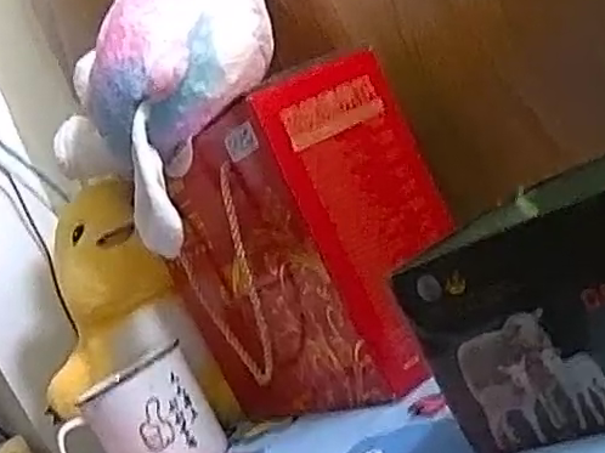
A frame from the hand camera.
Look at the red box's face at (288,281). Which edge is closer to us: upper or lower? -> the upper edge
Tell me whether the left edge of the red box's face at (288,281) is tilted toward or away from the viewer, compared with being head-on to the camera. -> away
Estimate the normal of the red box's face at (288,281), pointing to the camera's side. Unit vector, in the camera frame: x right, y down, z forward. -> (-0.74, 0.39, -0.55)
